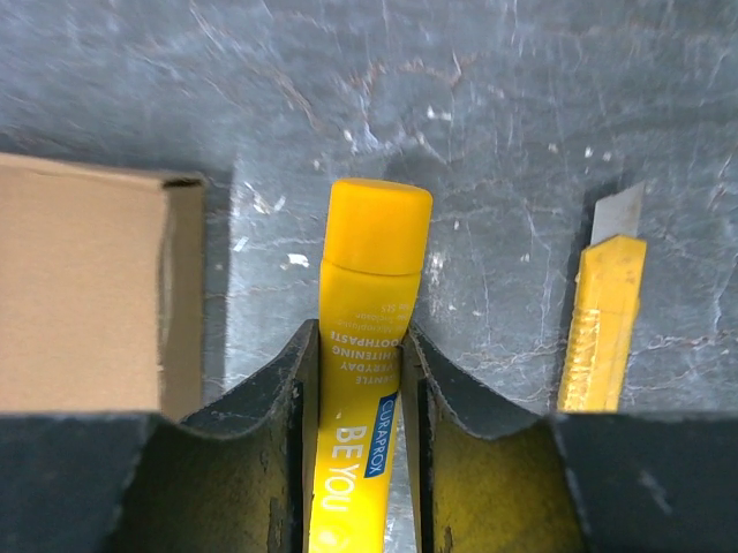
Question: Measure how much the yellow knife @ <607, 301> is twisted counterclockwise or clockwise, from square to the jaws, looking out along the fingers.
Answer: Clockwise by 6°

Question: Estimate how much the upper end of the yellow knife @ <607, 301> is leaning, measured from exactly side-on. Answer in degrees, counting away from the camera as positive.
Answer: -10

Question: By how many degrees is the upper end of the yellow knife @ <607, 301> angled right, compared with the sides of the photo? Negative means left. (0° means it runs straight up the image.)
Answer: 9

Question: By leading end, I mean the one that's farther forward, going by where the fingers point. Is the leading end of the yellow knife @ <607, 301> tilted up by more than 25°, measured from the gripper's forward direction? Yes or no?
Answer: Yes

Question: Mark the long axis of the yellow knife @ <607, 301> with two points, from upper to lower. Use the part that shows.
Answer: <626, 182> and <588, 417>

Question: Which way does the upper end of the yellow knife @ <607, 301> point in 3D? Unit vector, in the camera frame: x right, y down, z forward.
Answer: x=0.07, y=-0.98, z=-0.17

